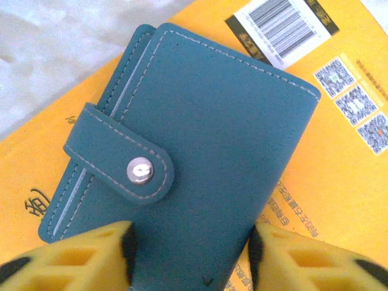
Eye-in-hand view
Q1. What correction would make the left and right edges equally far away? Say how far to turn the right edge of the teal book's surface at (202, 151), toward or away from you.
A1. Turn it away from me by 4 degrees.

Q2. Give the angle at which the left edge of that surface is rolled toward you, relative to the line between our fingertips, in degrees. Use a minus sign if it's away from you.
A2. -6

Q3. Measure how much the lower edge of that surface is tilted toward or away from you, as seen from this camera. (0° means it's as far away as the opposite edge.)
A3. Toward by 2 degrees.

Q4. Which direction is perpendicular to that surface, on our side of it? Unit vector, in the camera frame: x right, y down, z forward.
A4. [-0.11, -0.06, -0.99]

